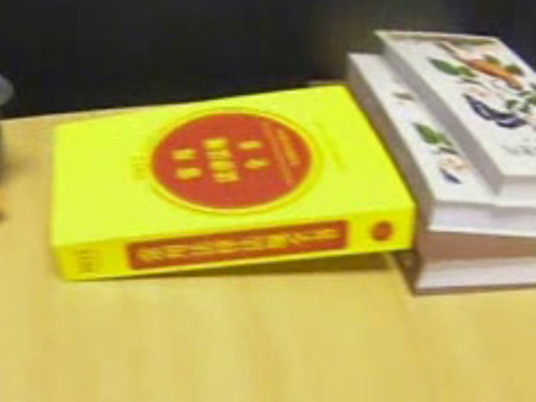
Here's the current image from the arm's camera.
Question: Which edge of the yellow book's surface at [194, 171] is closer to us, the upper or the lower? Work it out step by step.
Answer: Normal (right, down, forward): [-0.04, -0.78, -0.63]
Result: lower

